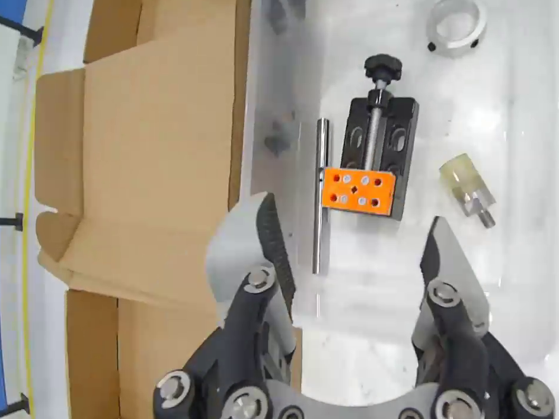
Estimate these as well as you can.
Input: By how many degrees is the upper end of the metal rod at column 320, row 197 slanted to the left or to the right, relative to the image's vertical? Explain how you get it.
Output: Ends: upper column 322, row 118; lower column 318, row 274
Result: 2° right.
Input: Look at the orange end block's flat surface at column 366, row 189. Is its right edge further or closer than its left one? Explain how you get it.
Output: Normal (right, down, forward): (-0.55, -0.04, -0.84)
Result: Closer.
